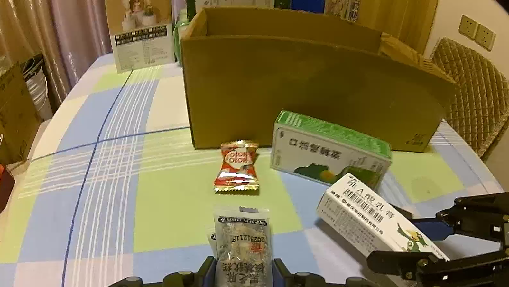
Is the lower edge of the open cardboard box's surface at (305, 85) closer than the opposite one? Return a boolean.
false
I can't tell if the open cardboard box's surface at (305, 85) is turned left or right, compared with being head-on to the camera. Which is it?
right
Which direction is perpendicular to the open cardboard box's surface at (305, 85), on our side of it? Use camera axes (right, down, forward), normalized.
(0.10, 0.66, -0.75)
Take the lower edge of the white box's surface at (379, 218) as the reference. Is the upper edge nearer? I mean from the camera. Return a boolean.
false
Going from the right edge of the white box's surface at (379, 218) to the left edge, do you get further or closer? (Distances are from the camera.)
closer
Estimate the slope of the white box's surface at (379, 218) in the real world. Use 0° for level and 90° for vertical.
4°
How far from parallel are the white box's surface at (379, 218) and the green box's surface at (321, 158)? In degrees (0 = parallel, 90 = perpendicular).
89°
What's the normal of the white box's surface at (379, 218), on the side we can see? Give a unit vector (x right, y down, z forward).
(0.09, -0.81, -0.58)
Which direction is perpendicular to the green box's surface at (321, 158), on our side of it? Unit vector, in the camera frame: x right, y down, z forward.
(-0.34, 0.53, -0.77)
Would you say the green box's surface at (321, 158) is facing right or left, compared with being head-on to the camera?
left
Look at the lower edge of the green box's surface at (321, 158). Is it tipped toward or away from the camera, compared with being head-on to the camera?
away
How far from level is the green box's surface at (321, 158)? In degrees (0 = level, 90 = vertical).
87°
